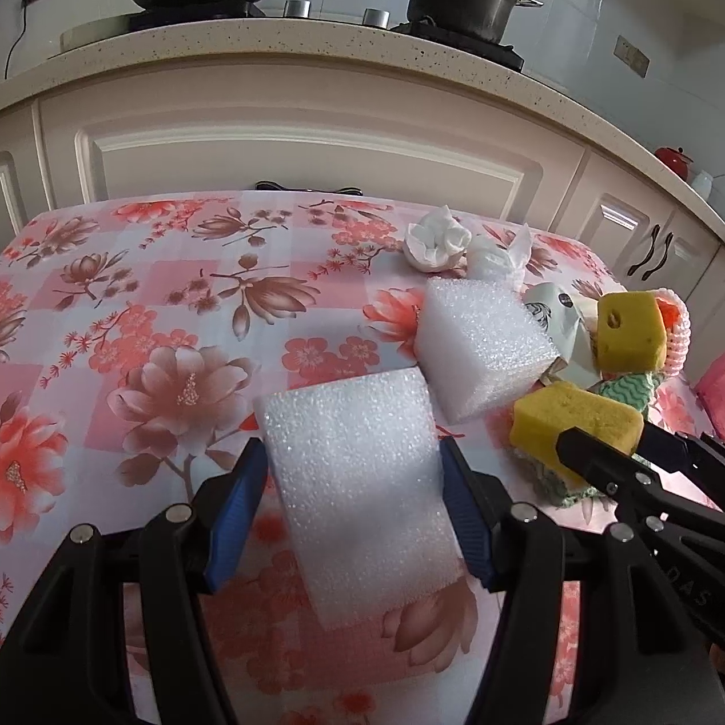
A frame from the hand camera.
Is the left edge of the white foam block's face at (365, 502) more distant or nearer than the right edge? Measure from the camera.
nearer

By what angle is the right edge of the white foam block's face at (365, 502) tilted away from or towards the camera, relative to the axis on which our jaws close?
away by 15°

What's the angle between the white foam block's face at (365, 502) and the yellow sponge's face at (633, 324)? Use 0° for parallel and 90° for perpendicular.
65°

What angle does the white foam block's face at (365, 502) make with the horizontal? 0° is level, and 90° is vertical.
33°

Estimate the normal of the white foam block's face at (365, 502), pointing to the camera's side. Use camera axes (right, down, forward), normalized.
x=0.31, y=-0.12, z=-0.94

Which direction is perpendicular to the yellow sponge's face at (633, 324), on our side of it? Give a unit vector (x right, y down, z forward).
x=-0.51, y=-0.68, z=-0.52

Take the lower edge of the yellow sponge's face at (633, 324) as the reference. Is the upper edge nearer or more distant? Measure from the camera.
more distant

